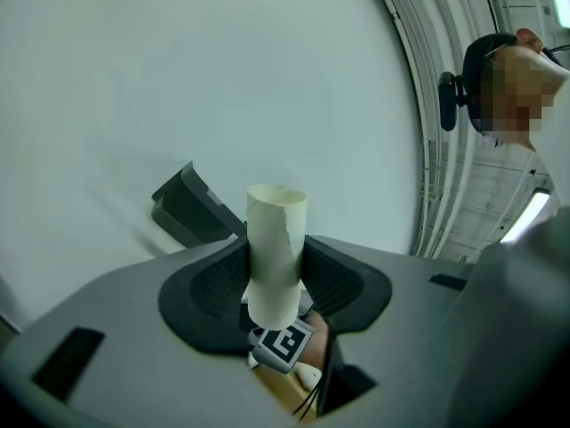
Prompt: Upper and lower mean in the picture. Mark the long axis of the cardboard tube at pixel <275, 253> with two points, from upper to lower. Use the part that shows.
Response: <277, 186> and <271, 330>

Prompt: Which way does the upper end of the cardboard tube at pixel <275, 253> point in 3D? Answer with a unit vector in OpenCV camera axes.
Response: (0.04, -0.89, -0.45)

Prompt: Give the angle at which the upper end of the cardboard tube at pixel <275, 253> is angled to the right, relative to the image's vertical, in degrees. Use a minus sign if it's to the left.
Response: 2

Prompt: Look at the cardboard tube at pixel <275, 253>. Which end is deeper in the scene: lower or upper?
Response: The lower end

